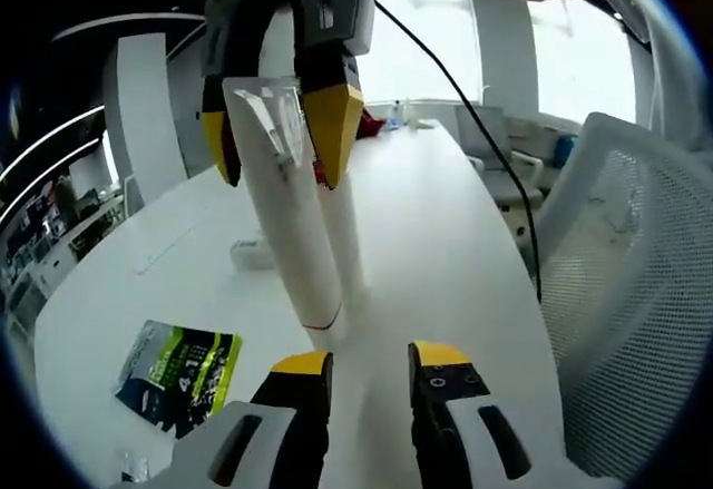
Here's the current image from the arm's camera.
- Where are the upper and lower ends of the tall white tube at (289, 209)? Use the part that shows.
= (259, 69) and (334, 347)
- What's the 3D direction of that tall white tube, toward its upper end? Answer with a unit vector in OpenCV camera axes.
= x=-0.14, y=-0.84, z=-0.53
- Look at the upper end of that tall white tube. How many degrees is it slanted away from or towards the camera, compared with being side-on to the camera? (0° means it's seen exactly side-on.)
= 30 degrees towards
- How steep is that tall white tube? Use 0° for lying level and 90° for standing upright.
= 87 degrees
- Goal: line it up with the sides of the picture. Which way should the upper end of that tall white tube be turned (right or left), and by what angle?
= Turn it 15 degrees right
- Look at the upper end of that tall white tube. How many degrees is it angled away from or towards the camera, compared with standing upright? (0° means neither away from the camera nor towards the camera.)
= 3 degrees away
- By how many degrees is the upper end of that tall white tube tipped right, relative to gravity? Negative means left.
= -1
